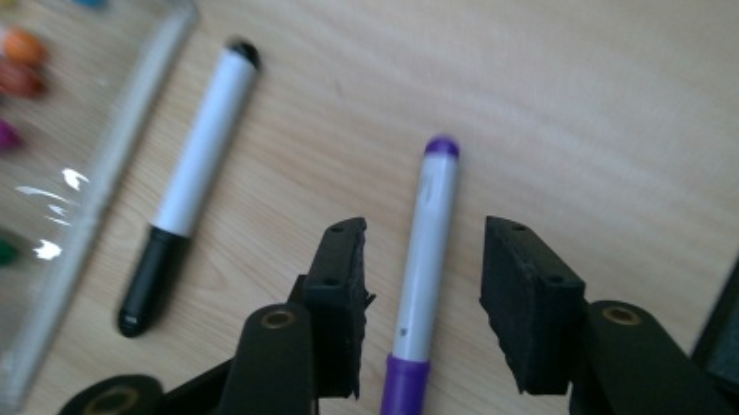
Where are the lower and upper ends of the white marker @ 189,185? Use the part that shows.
130,337 and 246,42
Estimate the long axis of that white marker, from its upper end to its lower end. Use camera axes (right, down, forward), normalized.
(-0.34, 0.94, -0.07)
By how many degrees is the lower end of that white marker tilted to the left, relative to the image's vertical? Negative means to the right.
22
